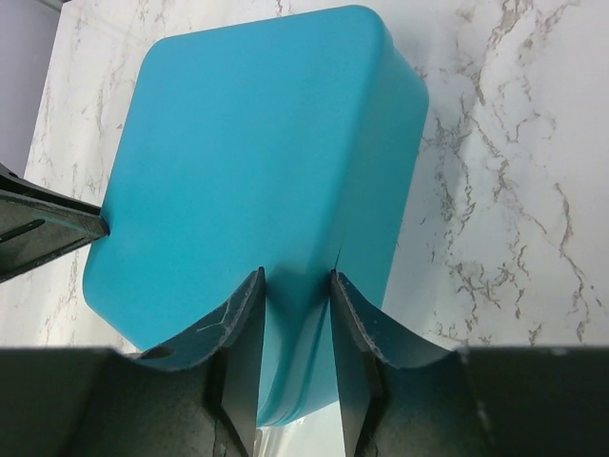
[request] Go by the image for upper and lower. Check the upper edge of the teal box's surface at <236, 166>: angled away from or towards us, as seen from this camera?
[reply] Away
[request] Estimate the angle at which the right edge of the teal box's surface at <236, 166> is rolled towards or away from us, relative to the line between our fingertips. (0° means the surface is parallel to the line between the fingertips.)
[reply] 34° towards
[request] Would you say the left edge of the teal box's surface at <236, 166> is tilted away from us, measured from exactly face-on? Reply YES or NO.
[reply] YES
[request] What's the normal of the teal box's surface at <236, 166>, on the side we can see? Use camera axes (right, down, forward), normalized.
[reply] x=-0.56, y=-0.18, z=-0.81
